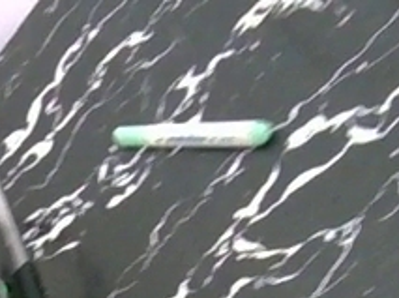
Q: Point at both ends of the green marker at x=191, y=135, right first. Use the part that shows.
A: x=273, y=134 and x=113, y=136
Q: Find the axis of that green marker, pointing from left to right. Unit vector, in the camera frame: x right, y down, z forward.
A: x=0.70, y=0.04, z=-0.71
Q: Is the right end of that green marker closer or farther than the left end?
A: Closer.
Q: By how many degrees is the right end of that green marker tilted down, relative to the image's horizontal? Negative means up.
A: -1
